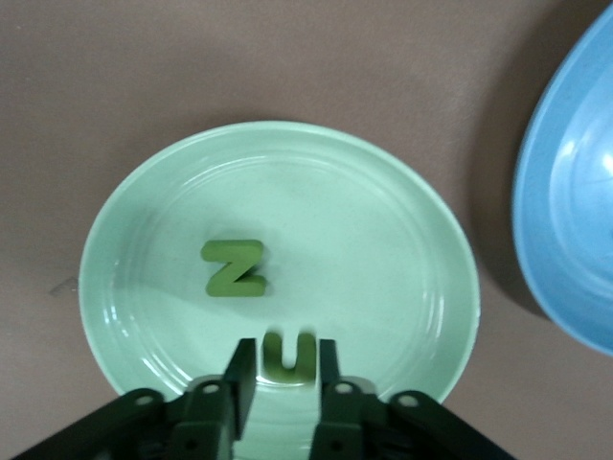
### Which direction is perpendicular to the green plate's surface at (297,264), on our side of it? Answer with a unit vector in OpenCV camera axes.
(-0.04, 0.34, -0.94)

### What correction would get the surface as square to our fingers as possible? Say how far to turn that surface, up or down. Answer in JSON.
{"turn": "up", "degrees": 16}

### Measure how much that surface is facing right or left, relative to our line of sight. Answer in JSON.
{"direction": "left", "degrees": 4}

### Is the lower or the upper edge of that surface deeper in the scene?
Lower.

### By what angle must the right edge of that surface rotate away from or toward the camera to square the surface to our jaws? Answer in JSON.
{"turn": "away", "degrees": 2}

